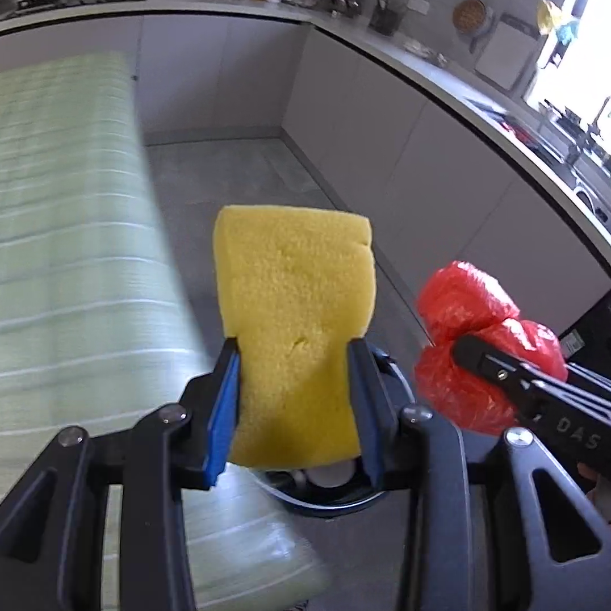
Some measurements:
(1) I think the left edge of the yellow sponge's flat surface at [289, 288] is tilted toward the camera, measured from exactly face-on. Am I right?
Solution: Yes.
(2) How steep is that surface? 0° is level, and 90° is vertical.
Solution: 18°.
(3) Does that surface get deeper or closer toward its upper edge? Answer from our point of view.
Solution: Deeper.
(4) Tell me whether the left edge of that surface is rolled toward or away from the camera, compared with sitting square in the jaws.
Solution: Toward.
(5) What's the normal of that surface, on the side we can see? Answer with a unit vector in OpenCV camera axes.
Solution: (0.21, -0.30, -0.93)
